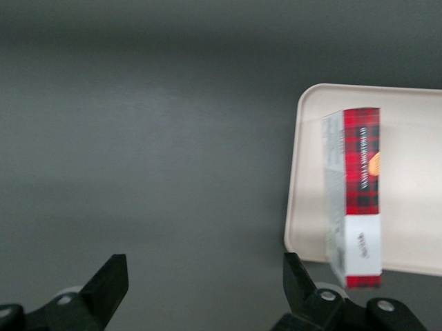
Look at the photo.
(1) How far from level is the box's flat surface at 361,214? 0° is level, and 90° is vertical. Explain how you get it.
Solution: Normal (right, down, forward): [-0.19, 0.11, -0.98]
Up: [-0.11, 0.07, -0.99]
Result: 5°.
